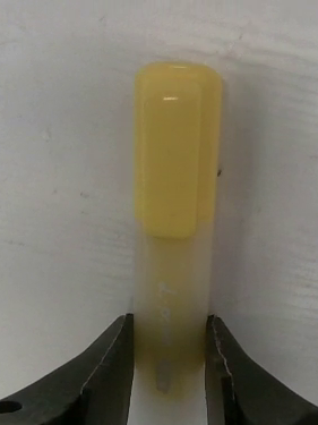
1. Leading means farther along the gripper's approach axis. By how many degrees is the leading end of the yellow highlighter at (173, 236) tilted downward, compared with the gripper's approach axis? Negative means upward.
-62
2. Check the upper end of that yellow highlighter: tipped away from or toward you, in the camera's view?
Toward me.
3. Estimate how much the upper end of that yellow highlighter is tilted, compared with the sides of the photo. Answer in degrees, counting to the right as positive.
3
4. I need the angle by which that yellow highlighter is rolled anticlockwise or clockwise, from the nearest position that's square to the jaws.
Clockwise by 4°.
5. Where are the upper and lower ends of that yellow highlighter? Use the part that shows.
(182, 63) and (165, 400)
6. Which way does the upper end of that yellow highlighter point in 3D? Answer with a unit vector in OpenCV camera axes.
x=0.04, y=-0.97, z=-0.24
